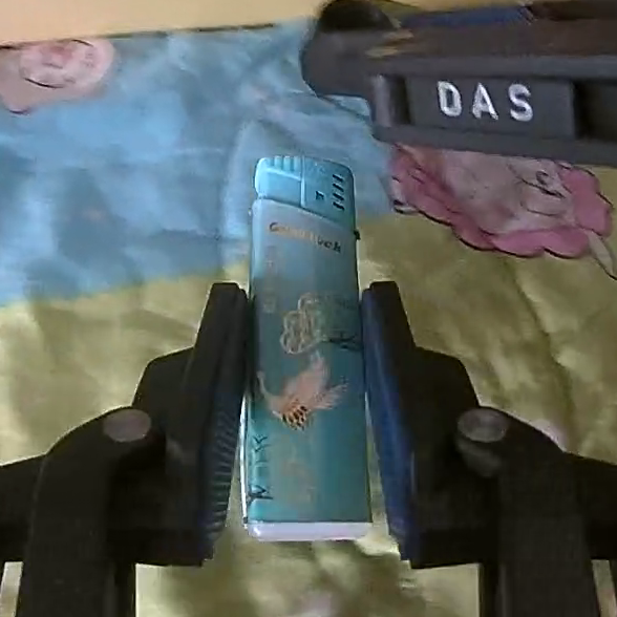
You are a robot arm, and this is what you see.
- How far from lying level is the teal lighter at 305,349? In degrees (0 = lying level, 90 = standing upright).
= 5 deg
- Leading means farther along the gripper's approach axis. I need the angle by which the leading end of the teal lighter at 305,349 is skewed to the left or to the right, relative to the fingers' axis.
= 1 deg left
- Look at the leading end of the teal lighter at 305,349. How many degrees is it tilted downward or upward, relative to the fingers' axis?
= 35 deg up
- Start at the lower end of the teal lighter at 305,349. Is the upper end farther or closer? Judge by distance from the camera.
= Farther
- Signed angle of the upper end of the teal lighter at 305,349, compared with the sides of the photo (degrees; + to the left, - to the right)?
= 1
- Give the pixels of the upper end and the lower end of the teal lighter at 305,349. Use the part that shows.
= 300,156 and 309,540
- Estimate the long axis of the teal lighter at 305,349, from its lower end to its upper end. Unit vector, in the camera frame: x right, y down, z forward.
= (-0.02, -0.91, 0.41)
